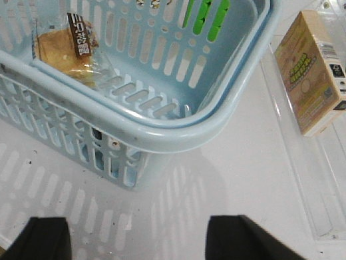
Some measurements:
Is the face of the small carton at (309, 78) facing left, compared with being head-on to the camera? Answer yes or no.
yes
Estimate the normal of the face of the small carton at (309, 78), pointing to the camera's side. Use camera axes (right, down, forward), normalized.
[-0.97, -0.02, -0.24]
